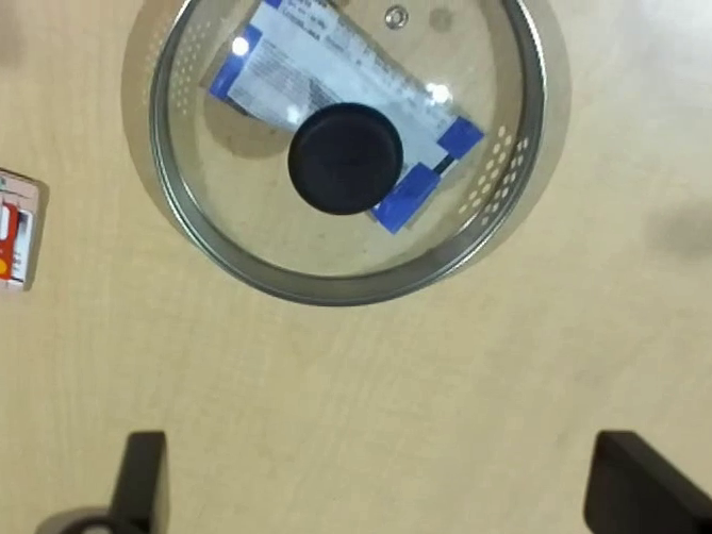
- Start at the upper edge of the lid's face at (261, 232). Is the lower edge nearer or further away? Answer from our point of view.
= further away
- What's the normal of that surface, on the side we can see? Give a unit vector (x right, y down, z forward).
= x=0.05, y=0.41, z=-0.91
